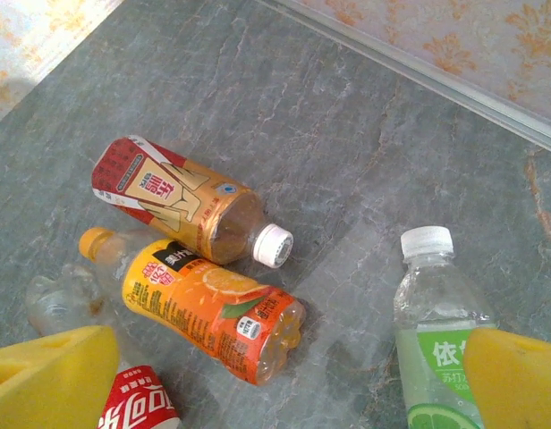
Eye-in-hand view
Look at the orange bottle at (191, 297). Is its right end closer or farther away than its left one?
closer
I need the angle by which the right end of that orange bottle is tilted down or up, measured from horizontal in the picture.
down by 29°
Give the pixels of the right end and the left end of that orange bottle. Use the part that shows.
(294, 352) and (82, 236)
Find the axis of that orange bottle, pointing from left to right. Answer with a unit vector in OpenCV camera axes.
[0.84, 0.30, -0.45]
